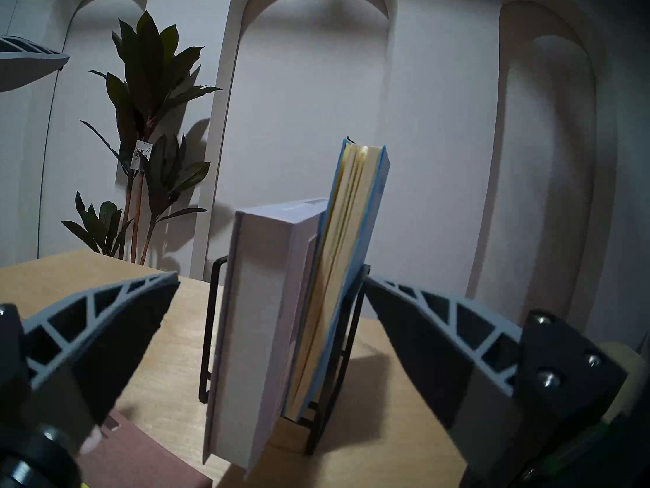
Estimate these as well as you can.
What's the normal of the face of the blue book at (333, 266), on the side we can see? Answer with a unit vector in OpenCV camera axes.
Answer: (-0.30, 0.17, -0.94)
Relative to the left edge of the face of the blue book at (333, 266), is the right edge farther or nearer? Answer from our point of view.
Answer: nearer
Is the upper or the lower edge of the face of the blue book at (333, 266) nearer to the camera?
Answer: upper
